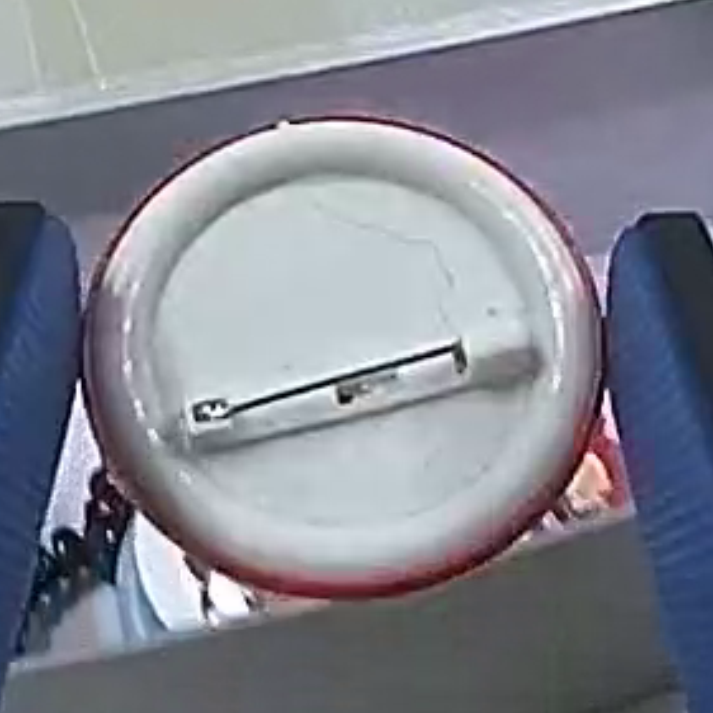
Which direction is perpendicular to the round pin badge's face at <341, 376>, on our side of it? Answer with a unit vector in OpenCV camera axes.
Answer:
x=0.06, y=-0.28, z=-0.96
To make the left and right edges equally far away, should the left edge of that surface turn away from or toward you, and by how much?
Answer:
turn it 3 degrees away from me
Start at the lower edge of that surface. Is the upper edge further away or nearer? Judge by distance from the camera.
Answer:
further away
